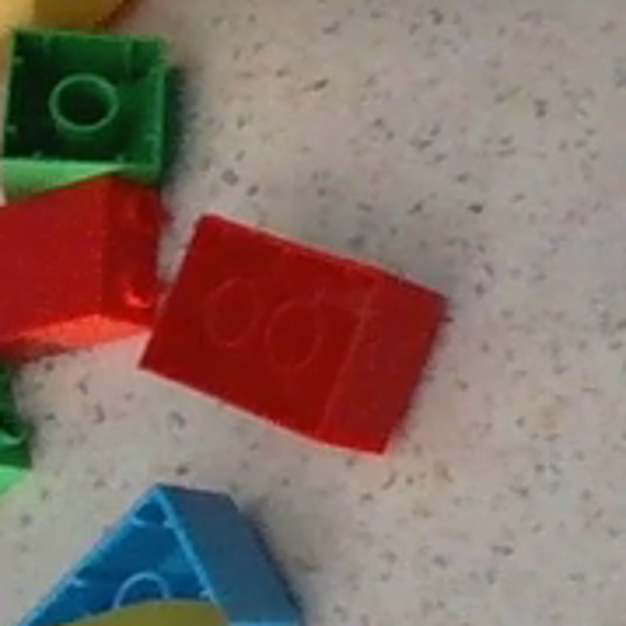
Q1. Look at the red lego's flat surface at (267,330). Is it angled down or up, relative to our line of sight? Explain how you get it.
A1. Normal (right, down, forward): x=-0.62, y=-0.20, z=-0.75
Result: up

